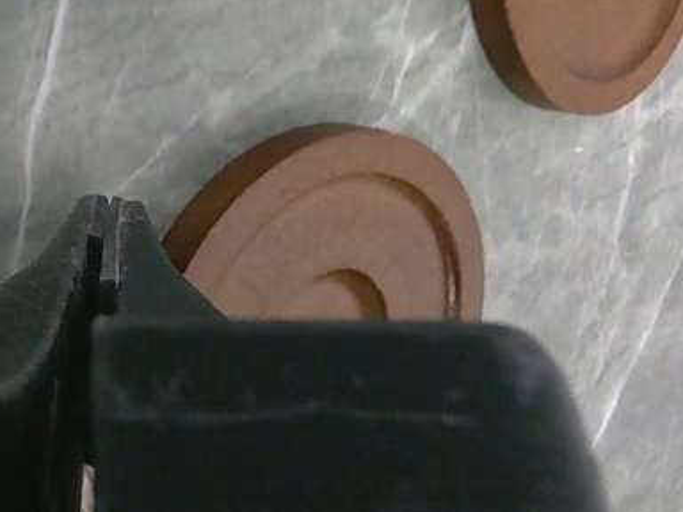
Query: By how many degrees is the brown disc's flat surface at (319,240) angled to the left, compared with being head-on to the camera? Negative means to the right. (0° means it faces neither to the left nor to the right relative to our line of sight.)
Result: -46
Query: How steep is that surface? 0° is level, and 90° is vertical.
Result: 4°
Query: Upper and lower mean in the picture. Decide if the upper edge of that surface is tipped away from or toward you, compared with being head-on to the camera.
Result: Toward
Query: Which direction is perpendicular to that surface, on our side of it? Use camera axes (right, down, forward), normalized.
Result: (0.69, 0.35, -0.63)
